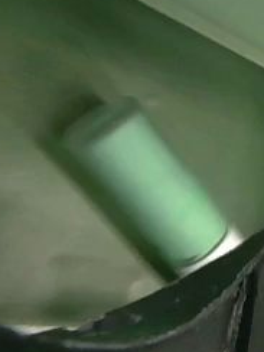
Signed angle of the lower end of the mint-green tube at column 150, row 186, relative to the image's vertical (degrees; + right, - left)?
39
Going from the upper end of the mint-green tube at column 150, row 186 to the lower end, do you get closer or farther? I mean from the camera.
farther
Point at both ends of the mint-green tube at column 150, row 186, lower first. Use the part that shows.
column 206, row 256 and column 91, row 112
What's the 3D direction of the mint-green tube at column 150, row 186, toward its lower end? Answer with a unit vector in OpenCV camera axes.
(0.57, 0.77, 0.29)
